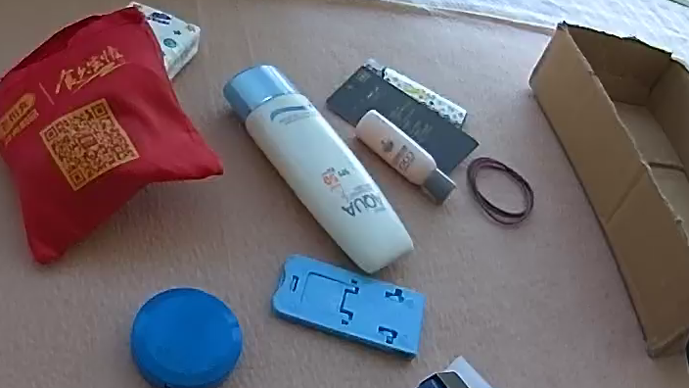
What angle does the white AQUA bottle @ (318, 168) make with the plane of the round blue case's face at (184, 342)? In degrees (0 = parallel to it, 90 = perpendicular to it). 2 degrees
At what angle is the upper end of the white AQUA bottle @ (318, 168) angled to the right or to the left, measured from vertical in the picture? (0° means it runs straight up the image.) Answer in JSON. {"direction": "left", "degrees": 38}
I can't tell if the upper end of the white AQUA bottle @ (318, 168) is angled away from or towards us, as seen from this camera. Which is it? Away
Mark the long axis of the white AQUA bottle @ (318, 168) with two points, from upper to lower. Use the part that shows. (239, 72) and (393, 267)
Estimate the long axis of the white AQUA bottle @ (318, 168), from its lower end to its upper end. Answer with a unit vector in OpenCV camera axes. (-0.59, -0.74, 0.32)
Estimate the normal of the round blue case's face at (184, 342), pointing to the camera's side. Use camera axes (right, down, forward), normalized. (0.31, -0.62, -0.72)
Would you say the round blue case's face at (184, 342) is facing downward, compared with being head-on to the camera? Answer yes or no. No
